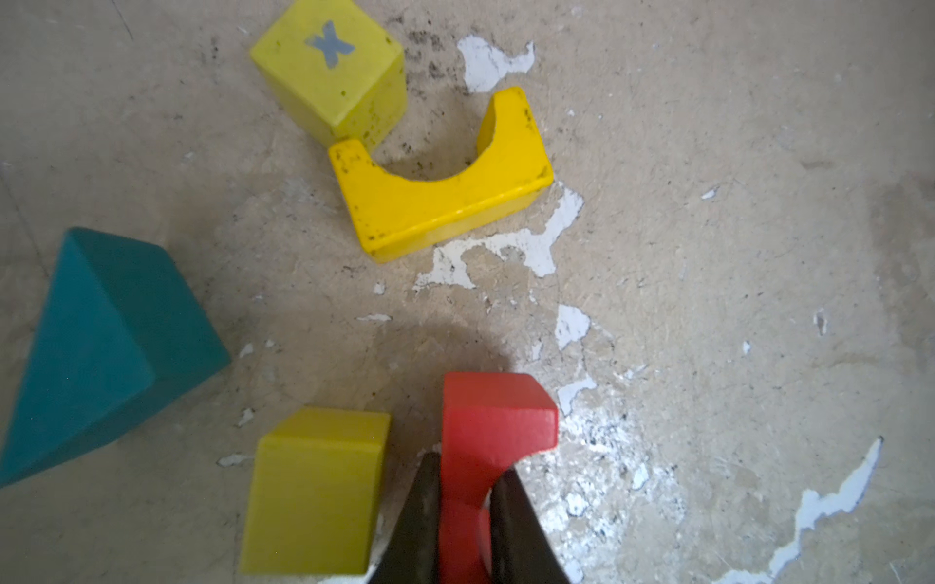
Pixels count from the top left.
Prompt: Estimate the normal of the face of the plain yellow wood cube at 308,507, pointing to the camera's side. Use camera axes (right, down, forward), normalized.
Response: [0.14, -0.05, -0.99]

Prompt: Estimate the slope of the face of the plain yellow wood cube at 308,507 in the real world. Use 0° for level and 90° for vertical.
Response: 1 degree

